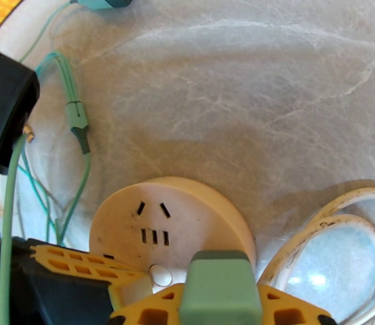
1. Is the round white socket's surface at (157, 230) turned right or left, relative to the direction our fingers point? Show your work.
Normal (right, down, forward): (-0.30, 0.05, -0.95)
Fingers: (0.13, -0.41, 0.90)
Result: Left
